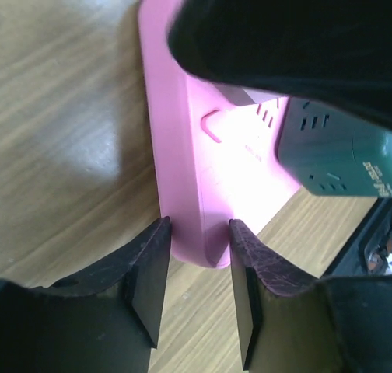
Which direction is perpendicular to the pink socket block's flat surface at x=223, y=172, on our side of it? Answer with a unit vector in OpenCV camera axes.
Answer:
(0.68, 0.04, -0.73)
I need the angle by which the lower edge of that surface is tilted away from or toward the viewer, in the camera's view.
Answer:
1° away from the viewer
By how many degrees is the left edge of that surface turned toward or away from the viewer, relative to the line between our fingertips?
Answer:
46° toward the viewer
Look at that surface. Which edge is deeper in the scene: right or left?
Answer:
the right edge
